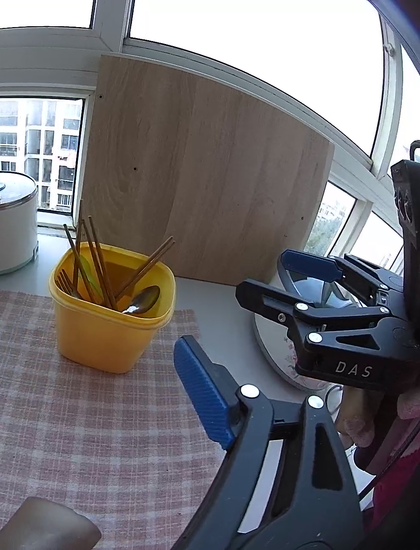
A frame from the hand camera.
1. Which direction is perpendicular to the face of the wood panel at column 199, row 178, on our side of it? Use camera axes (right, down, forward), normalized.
x=0.31, y=0.53, z=-0.79
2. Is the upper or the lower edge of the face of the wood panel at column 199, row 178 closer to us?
Upper.
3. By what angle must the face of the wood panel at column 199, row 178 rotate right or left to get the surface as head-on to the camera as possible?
Turn it 19 degrees left.
